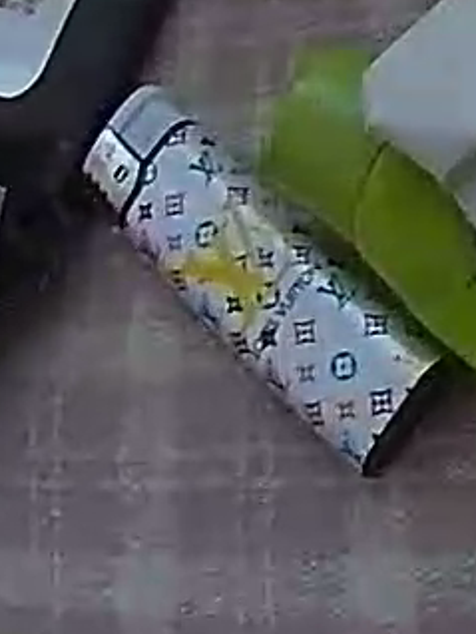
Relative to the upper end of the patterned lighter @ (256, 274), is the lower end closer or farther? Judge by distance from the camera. Closer.
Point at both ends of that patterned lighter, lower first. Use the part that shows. (410, 426) and (112, 114)
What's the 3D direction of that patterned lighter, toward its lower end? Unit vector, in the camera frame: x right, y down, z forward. (0.61, 0.60, -0.51)
